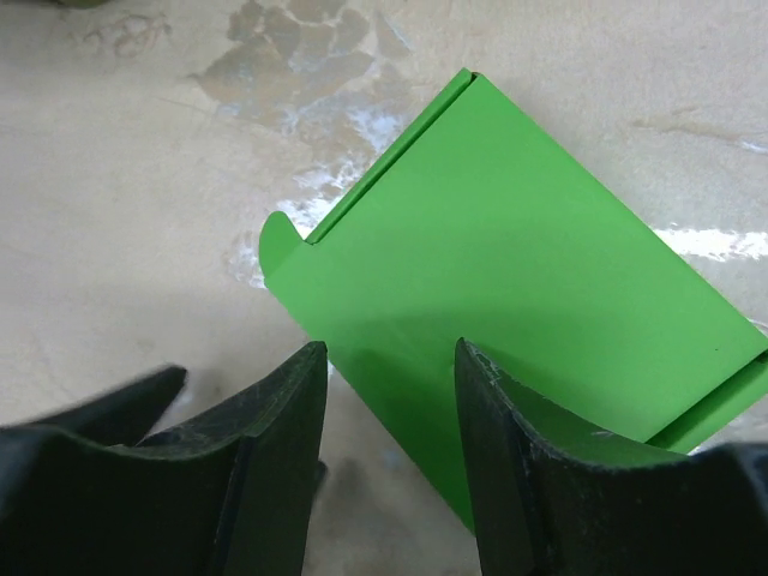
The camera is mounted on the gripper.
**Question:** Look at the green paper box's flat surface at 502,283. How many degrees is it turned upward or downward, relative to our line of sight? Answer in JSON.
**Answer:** {"direction": "up", "degrees": 2}

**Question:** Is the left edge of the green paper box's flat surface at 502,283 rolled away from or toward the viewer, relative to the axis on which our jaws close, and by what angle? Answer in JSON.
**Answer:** {"direction": "away", "degrees": 18}

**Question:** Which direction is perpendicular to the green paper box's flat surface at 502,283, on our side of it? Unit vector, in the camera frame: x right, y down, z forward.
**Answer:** x=-0.33, y=-0.03, z=-0.94

